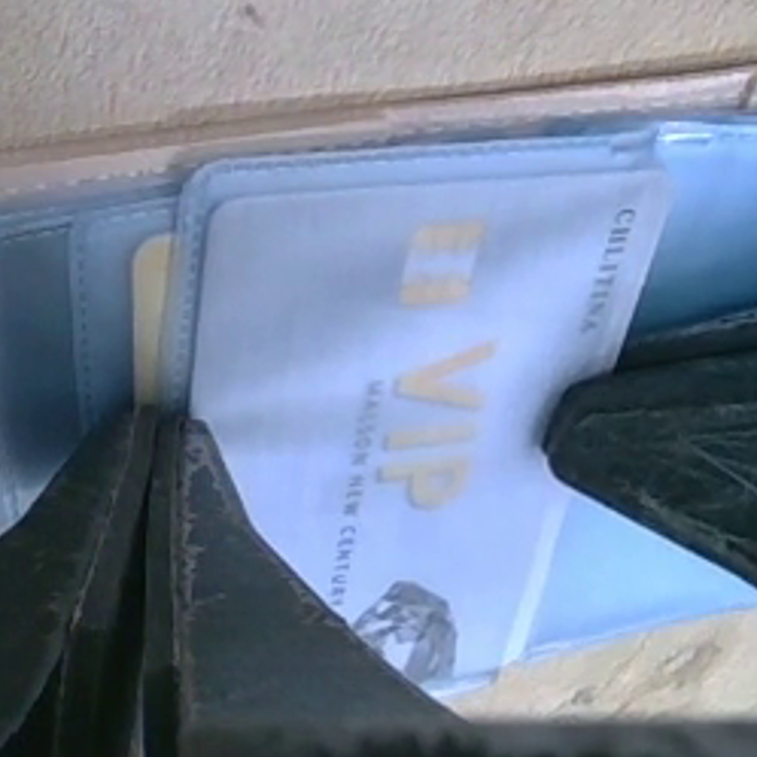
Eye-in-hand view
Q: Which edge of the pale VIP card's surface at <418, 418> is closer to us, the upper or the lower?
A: the upper edge
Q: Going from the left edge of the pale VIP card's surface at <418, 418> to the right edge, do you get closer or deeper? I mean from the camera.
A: deeper
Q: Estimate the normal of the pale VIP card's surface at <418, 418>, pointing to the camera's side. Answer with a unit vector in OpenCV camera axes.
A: (0.34, 0.63, -0.70)
